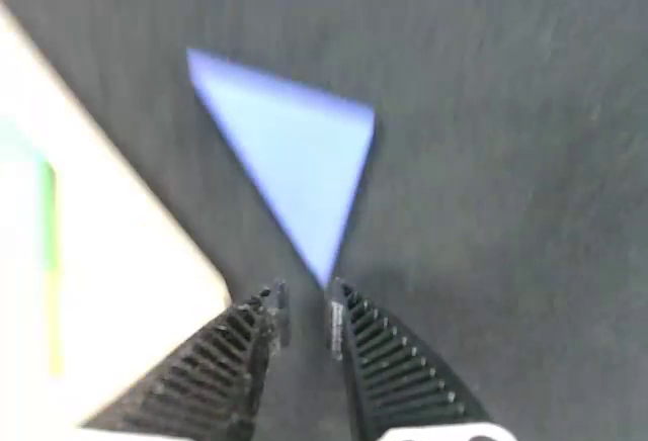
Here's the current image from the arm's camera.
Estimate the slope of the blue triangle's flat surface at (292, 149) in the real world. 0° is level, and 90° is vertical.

0 degrees.

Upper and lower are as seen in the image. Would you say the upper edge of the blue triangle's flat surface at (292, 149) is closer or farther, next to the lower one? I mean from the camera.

Closer.

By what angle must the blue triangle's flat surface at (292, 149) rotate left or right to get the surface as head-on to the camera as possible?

Turn it 5 degrees left.

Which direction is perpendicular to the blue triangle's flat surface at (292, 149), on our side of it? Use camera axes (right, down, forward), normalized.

x=0.15, y=0.31, z=-0.94

